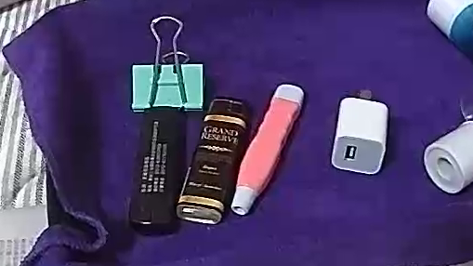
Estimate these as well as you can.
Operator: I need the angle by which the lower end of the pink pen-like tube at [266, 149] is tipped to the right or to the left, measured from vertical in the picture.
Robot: 24° left
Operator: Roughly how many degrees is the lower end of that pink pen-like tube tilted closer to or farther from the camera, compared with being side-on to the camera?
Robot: 37° closer
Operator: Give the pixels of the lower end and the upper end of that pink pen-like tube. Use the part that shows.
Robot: [237, 213] and [295, 85]
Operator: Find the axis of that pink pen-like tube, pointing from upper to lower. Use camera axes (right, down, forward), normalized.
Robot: [-0.36, 0.72, -0.60]
